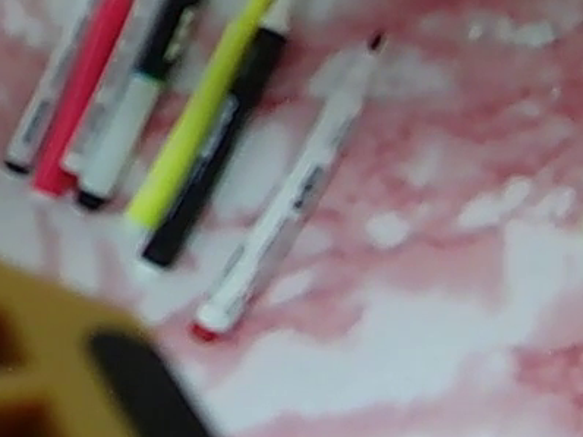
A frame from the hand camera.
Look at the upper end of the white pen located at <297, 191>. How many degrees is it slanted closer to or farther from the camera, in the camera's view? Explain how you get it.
Ends: upper <377, 33>; lower <204, 342>
Axis, lower to upper (right, down, forward): x=0.47, y=-0.87, z=-0.14
Result: 7 deg closer

